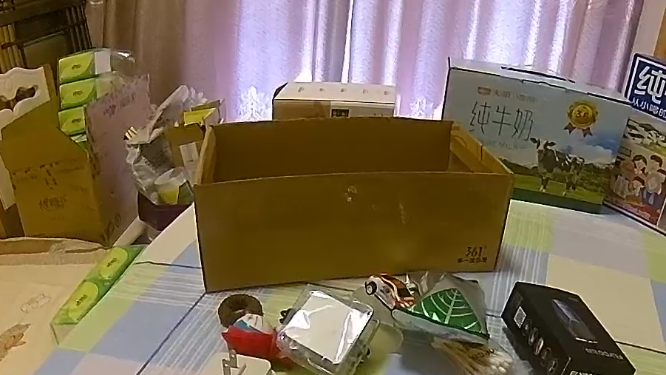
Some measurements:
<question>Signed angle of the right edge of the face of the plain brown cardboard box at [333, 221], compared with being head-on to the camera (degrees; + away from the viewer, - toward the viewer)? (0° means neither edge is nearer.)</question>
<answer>10</answer>
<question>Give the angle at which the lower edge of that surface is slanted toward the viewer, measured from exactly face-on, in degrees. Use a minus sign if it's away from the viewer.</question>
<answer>-27</answer>
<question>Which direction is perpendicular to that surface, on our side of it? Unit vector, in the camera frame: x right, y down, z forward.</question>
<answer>(0.14, 0.39, -0.91)</answer>
